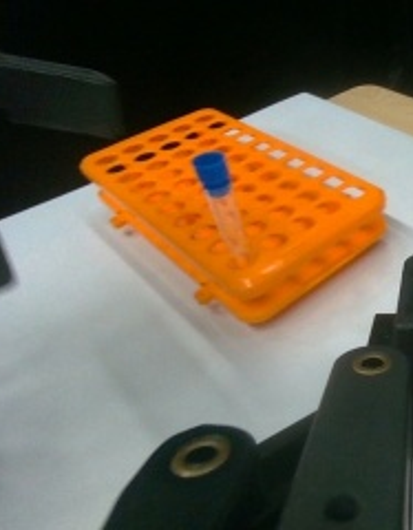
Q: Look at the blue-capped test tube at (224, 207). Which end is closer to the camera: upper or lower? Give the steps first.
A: Ends: upper (206, 153); lower (241, 259)
Axis, lower to upper (right, down, forward): x=-0.26, y=-0.70, z=-0.67
Result: the upper end
